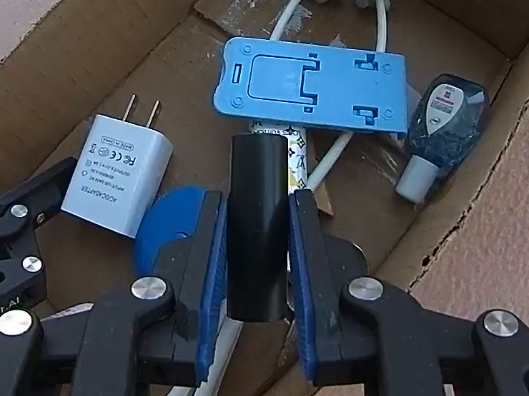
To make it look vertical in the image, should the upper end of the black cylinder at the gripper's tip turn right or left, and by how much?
Turn it 3 deg left
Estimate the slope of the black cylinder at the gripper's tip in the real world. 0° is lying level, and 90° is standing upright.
6 deg
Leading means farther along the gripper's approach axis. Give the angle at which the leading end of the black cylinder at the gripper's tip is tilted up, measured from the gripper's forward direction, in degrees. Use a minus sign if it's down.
57
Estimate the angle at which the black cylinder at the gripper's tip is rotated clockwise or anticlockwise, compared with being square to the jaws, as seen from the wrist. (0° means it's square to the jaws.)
3 deg clockwise
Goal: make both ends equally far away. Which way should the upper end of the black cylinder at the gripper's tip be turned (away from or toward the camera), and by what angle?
0 deg
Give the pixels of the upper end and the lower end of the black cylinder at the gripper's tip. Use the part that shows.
column 262, row 133 and column 252, row 321
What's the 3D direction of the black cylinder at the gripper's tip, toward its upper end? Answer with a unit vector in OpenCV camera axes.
(0.05, -1.00, 0.07)
